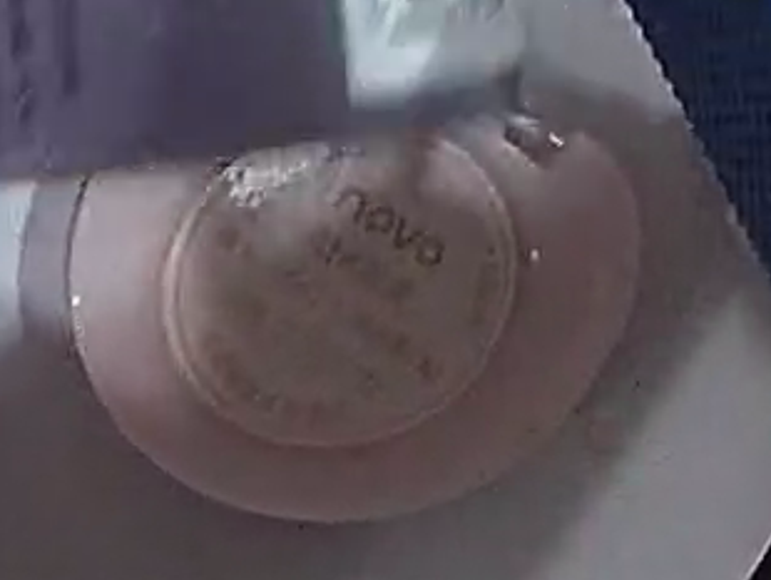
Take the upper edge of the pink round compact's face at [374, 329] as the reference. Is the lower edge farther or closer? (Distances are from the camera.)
Farther.

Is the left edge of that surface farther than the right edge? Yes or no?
No.

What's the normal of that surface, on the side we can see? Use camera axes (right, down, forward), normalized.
(0.22, 0.17, -0.96)

